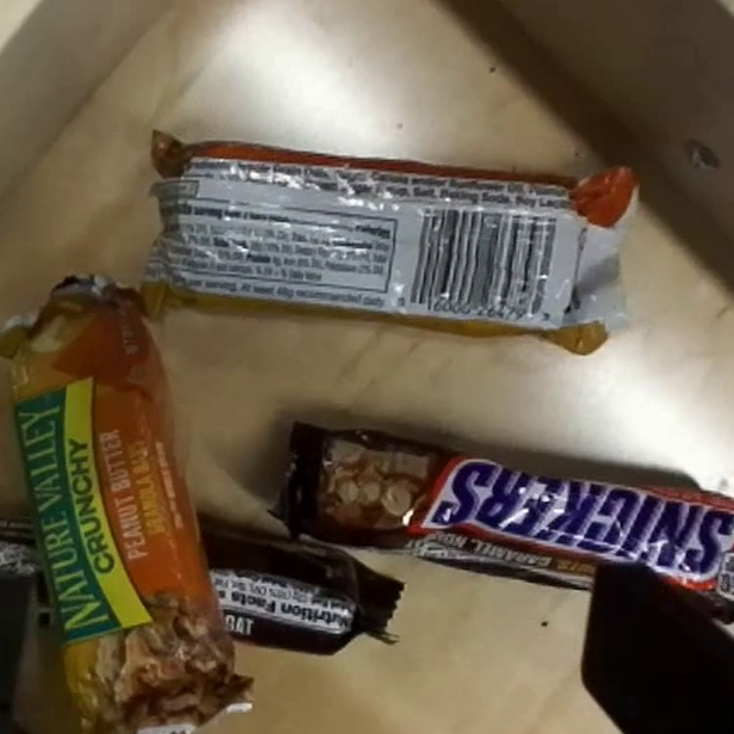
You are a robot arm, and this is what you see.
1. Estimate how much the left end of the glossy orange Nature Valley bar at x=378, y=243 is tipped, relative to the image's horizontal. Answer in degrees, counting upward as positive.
6
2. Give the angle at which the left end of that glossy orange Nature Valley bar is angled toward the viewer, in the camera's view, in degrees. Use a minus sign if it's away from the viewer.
6
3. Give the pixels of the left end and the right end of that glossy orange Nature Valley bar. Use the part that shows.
x=143, y=220 and x=637, y=269
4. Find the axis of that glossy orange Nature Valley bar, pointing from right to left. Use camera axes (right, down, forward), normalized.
(-0.99, -0.13, -0.11)
